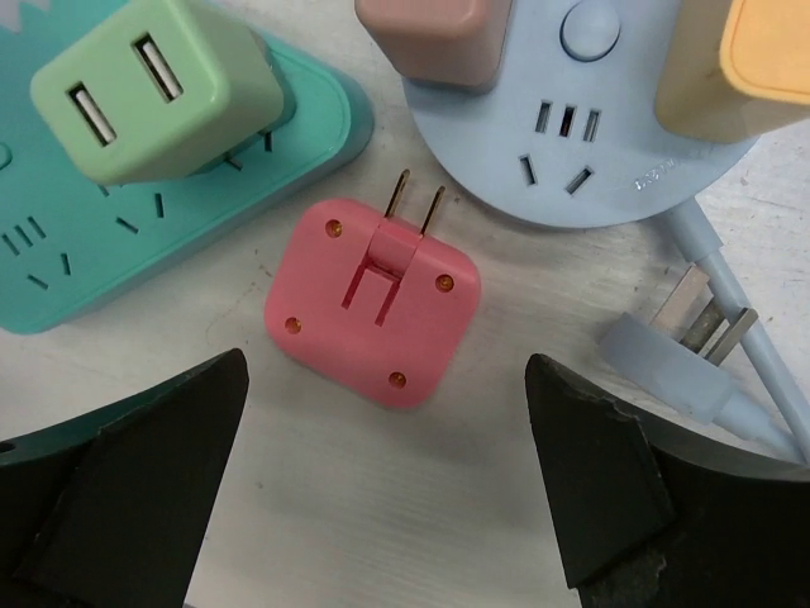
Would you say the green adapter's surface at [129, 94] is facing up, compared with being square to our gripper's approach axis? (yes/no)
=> yes
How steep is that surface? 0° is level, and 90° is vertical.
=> 10 degrees
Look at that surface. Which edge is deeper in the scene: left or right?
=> the left edge
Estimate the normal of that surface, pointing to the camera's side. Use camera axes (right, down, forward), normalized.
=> (-0.10, 0.30, -0.95)
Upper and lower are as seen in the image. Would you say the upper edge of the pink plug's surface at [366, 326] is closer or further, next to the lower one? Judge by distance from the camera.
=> closer
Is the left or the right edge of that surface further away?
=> the left edge
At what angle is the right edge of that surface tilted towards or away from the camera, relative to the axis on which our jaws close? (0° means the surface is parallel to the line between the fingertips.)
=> towards the camera by 11 degrees
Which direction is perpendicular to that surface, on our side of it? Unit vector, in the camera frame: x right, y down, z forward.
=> (-0.19, 0.16, -0.97)
